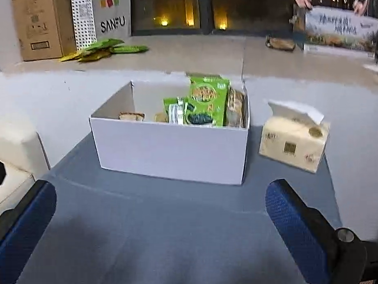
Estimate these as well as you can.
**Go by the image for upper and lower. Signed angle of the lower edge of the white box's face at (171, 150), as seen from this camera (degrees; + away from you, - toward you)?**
36

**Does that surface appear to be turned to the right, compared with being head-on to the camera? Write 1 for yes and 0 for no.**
0

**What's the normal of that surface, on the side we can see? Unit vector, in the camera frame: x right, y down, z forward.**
x=-0.18, y=0.55, z=-0.81

